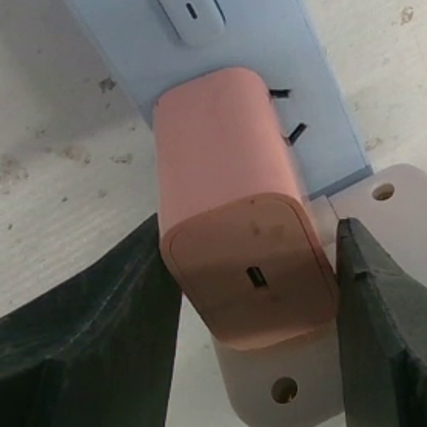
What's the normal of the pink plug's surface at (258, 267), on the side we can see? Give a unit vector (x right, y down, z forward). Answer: [0.07, 0.64, -0.77]
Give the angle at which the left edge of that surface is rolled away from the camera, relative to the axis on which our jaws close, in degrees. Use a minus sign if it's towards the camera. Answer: -9
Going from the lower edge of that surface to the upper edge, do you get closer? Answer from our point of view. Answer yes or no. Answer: Yes
